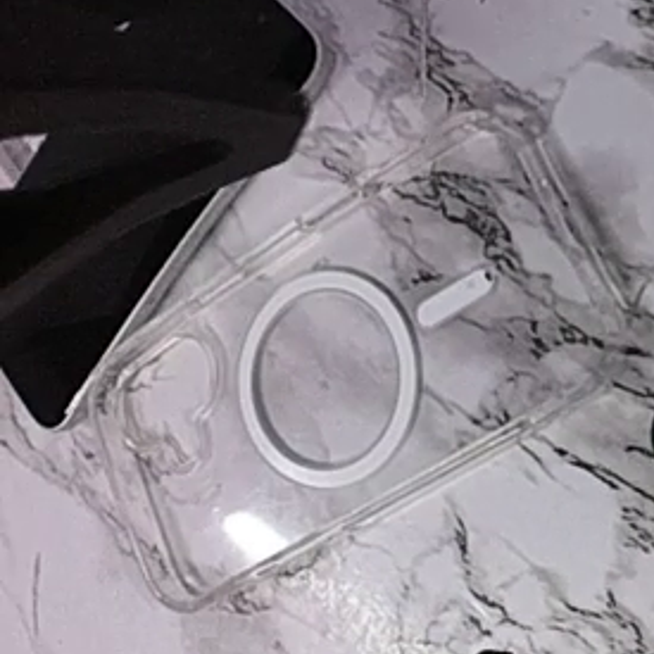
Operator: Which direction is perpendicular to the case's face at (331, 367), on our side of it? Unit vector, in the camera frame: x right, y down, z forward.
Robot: (-0.54, -0.13, -0.83)
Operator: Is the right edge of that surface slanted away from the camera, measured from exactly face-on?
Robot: nope
